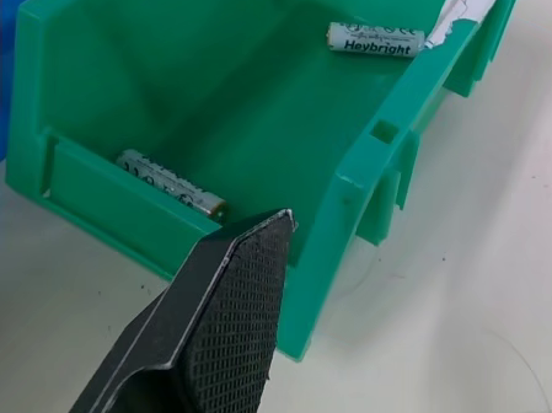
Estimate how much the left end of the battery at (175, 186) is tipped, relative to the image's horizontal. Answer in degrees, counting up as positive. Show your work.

Ends: left (120, 154); right (227, 214)
Result: 29

